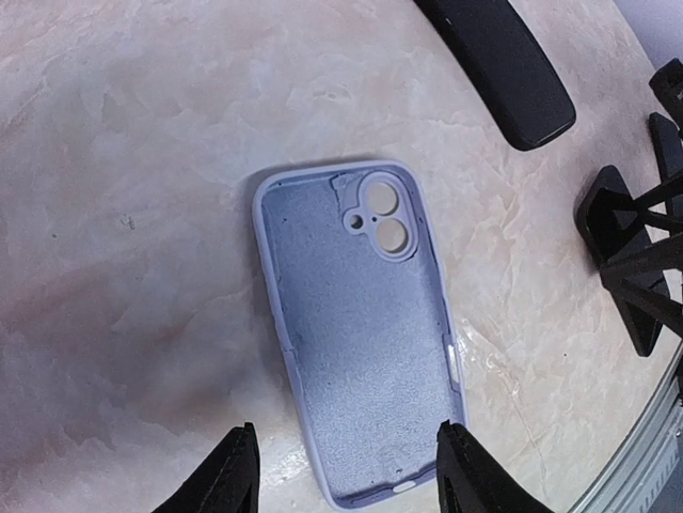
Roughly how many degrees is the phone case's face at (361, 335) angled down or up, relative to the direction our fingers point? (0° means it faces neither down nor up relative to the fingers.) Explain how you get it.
Normal (right, down, forward): [0.29, -0.11, -0.95]
Fingers: [0.00, -0.44, 0.90]
Result: 32° up
